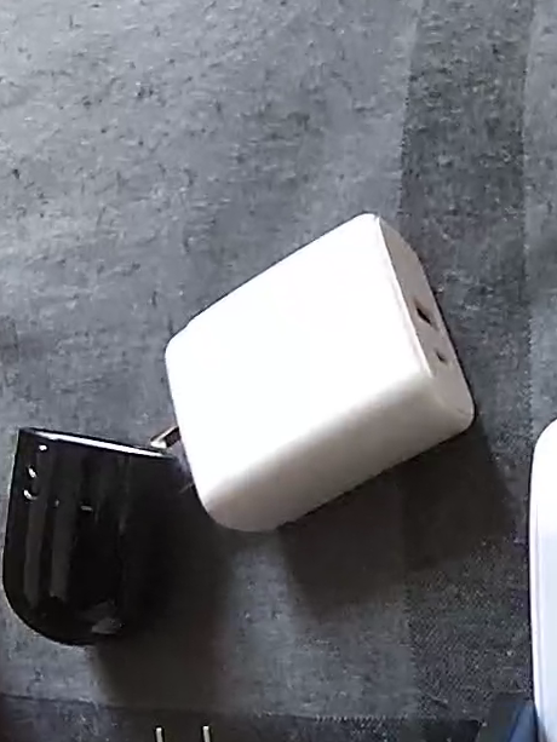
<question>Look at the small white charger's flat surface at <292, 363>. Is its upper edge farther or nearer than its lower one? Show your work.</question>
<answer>Normal (right, down, forward): (-0.54, -0.22, -0.81)
Result: farther</answer>
